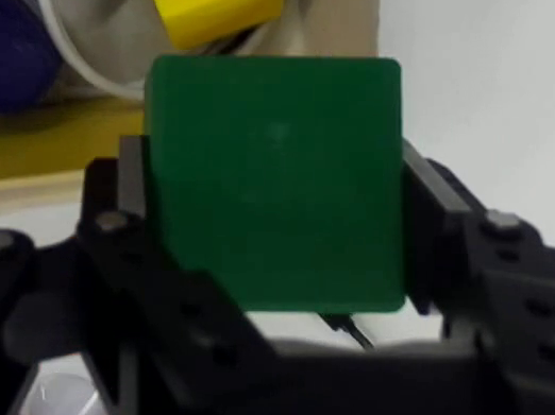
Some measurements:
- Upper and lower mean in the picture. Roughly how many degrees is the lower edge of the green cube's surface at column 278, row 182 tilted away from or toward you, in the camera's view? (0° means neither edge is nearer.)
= 0°
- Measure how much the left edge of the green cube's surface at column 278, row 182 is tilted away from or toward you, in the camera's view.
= toward me by 11°
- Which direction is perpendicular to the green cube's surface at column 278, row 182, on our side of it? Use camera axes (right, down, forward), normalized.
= x=0.19, y=0.03, z=-0.98
